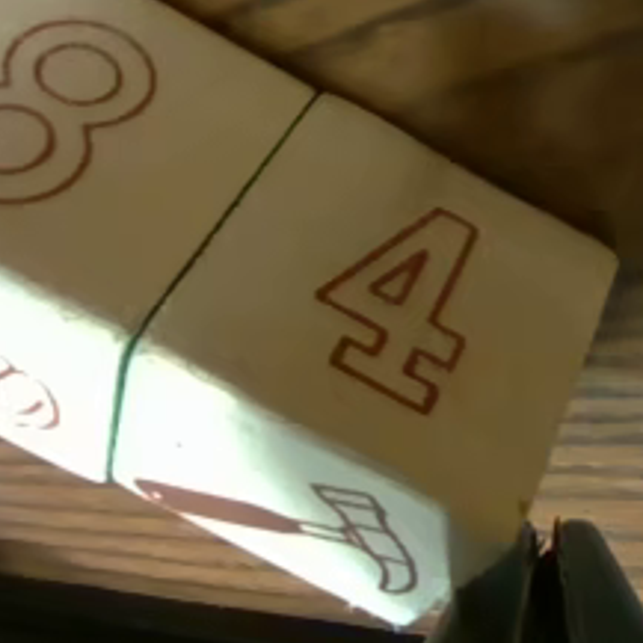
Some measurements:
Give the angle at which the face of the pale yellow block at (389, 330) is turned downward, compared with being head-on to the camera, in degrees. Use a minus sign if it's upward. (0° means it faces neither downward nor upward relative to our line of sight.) -24
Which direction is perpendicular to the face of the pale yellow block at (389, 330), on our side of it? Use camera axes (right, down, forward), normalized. [0.14, -0.40, -0.91]
